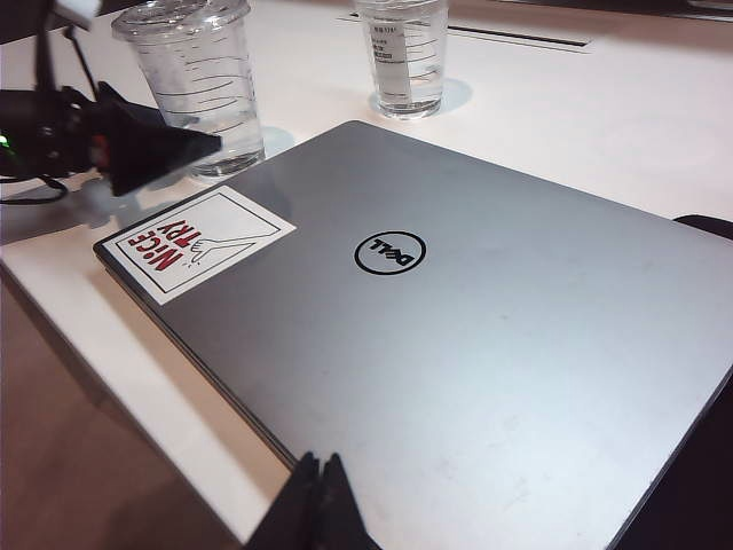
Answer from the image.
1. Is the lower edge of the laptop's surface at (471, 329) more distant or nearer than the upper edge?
nearer
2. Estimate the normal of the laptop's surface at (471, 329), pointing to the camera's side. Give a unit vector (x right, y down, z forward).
(-0.13, -0.77, -0.63)
